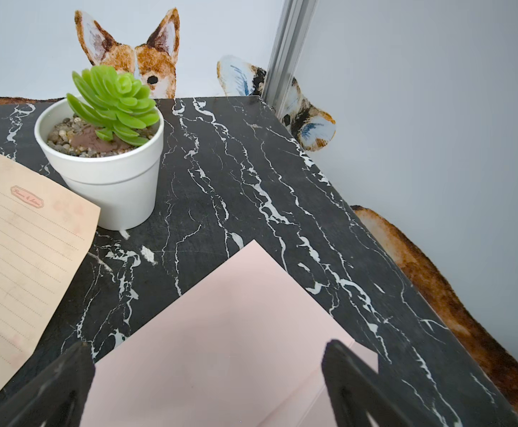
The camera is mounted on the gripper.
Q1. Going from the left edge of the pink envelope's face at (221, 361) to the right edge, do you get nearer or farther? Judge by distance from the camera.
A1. farther

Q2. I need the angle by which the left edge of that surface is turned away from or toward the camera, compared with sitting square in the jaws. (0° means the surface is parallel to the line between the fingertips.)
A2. 6° toward the camera

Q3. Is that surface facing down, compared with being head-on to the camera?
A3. no

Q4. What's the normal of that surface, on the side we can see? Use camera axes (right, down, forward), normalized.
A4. (0.27, -0.64, -0.72)

